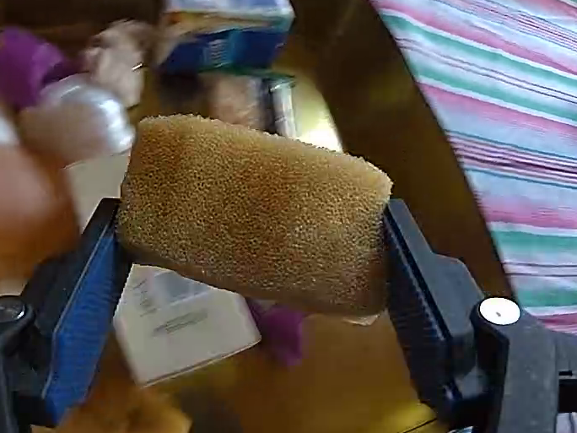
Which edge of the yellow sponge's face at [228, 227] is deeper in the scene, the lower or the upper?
The upper edge

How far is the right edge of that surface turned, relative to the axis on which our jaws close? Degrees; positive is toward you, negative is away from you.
-2

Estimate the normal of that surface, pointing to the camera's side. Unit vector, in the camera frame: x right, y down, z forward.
x=0.12, y=-0.25, z=-0.96

